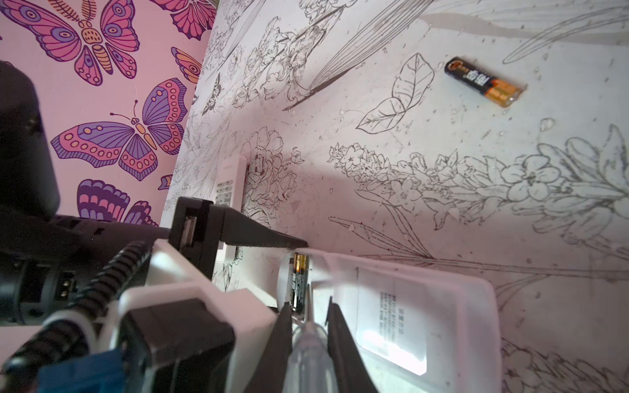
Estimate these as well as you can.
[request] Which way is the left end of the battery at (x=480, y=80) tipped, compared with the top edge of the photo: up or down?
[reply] up
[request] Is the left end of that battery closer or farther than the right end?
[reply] farther
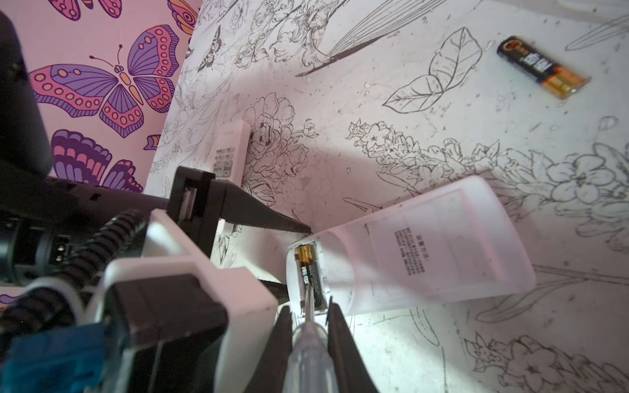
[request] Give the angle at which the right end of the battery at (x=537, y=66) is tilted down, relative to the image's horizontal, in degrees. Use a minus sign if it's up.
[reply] 36
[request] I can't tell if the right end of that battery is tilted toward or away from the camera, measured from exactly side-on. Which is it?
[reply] toward
